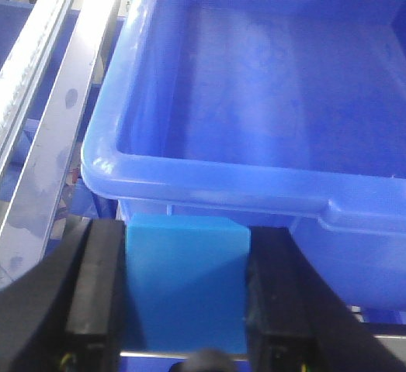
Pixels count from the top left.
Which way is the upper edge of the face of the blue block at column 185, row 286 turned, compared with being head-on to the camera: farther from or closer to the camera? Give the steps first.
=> Normal (right, down, forward): (0.07, 0.14, -0.99)
Result: closer
